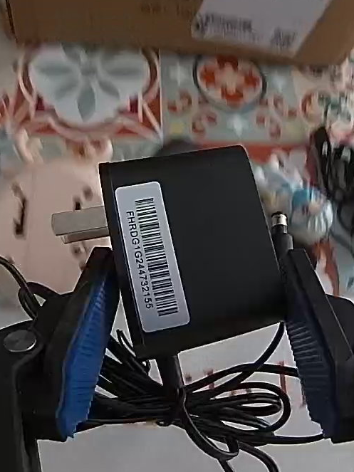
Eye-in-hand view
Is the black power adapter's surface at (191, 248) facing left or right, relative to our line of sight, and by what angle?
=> 8° right.
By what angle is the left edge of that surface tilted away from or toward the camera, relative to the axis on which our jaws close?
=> 8° toward.
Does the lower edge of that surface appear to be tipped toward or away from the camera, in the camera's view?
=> Toward.
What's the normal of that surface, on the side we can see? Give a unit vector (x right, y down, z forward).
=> x=0.11, y=-0.21, z=-0.97
